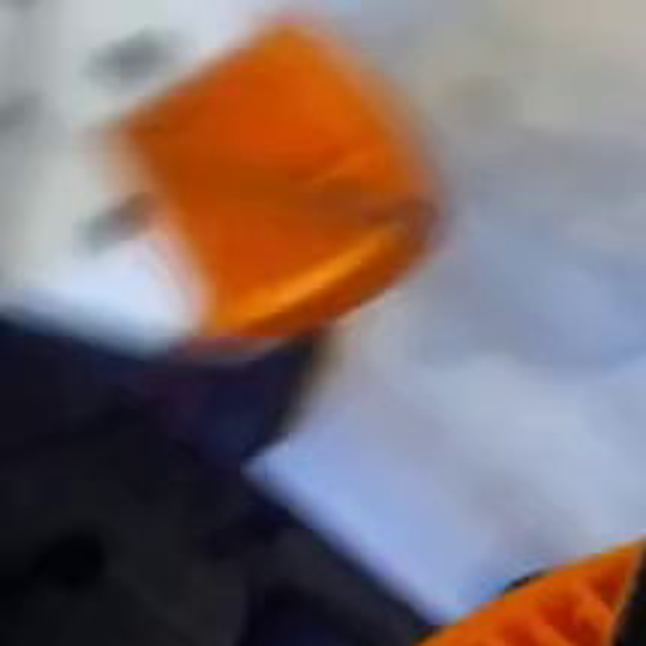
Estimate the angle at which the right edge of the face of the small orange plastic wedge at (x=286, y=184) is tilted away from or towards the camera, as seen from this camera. towards by 26°
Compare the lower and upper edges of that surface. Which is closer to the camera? lower
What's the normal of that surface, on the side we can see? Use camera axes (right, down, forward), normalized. x=-0.41, y=-0.15, z=-0.90
